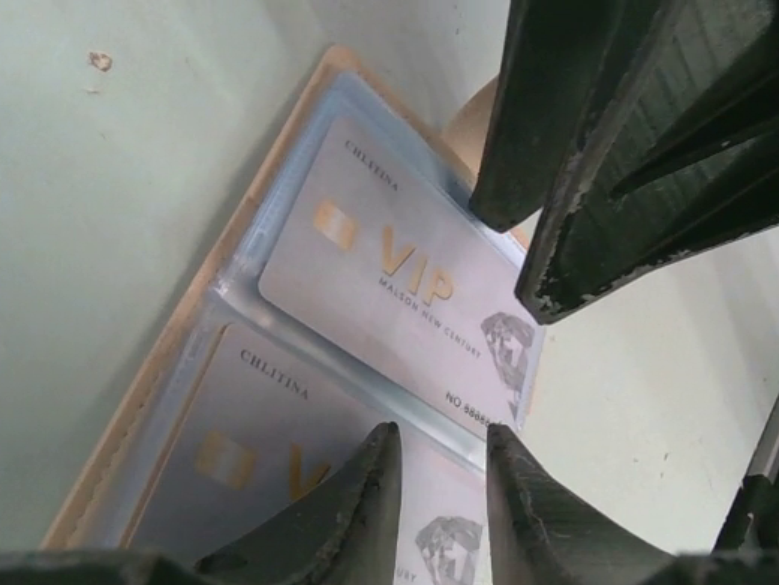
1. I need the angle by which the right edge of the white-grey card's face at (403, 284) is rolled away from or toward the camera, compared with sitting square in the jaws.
44 degrees away
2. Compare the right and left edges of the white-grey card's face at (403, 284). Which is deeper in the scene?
Right
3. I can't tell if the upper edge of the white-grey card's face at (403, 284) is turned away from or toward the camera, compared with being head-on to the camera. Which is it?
Away
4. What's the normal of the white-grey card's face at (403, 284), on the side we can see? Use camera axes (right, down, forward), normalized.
x=0.63, y=-0.22, z=-0.74
